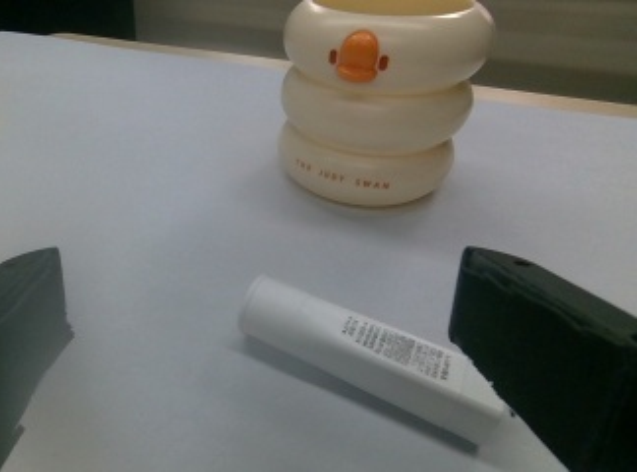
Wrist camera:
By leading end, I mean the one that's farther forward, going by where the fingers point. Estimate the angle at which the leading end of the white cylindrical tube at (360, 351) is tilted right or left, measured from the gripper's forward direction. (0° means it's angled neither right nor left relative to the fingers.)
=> 60 degrees left
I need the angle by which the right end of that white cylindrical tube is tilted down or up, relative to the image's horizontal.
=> 24 degrees down
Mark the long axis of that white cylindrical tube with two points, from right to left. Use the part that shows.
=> (504, 415) and (244, 300)
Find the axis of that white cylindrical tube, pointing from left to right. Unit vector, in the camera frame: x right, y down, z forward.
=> [0.92, 0.33, -0.20]
